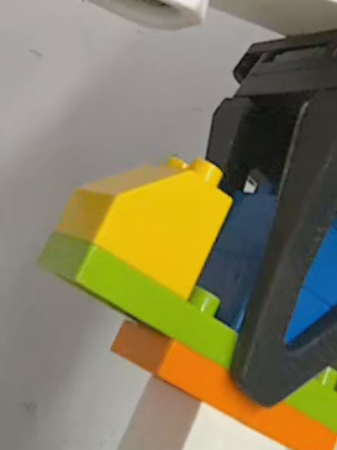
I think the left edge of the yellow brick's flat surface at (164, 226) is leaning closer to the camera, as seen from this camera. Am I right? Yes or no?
yes

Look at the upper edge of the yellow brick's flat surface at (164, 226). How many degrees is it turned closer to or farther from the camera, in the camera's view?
farther by 8 degrees

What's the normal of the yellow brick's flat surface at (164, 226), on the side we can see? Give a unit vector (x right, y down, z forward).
(0.45, -0.13, -0.88)

